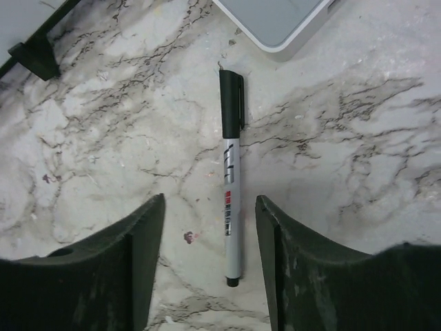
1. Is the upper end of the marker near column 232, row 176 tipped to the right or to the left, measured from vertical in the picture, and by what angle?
0°
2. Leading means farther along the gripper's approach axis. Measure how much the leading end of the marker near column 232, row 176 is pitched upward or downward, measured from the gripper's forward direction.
up by 48°
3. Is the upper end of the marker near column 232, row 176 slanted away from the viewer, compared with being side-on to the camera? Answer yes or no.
no
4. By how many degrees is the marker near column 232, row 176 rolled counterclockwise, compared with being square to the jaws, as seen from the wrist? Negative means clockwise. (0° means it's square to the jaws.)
0
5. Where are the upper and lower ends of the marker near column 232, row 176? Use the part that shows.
column 231, row 69 and column 233, row 286
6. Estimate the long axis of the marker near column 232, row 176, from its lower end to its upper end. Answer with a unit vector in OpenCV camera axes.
x=-0.01, y=-0.99, z=-0.13
